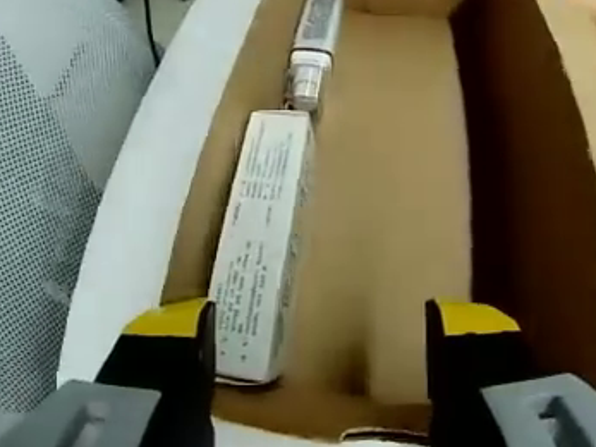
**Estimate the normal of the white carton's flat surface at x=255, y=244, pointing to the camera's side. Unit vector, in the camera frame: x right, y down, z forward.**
(-0.07, -0.33, -0.94)

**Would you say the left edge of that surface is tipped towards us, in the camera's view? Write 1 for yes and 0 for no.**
0

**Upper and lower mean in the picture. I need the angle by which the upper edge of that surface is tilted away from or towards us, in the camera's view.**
away from us by 16 deg

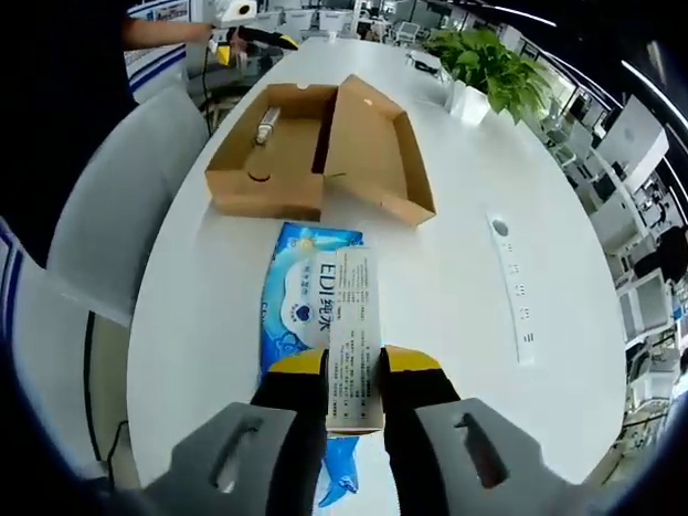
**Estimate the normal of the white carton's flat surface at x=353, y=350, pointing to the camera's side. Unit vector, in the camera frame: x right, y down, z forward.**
(-0.01, -0.70, -0.71)

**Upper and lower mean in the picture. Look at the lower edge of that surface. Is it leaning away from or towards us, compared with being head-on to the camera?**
towards us

